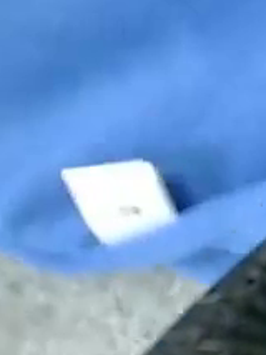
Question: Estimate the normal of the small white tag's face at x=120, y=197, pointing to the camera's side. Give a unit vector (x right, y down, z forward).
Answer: [-0.43, 0.34, -0.83]

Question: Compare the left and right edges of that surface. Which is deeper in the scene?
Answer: Left.

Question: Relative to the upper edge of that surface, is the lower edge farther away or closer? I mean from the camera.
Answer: Farther away.

